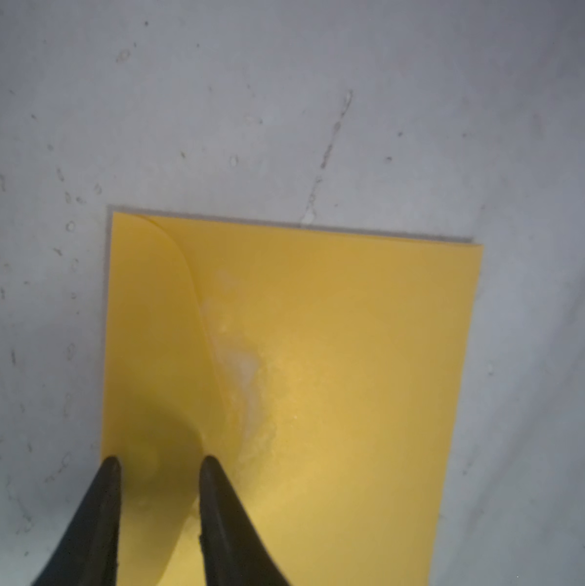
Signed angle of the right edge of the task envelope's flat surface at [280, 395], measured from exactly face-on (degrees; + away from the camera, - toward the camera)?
25
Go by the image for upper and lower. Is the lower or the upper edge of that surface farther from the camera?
The lower edge
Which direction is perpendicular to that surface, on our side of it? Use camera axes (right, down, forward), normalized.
(0.44, 0.12, -0.89)
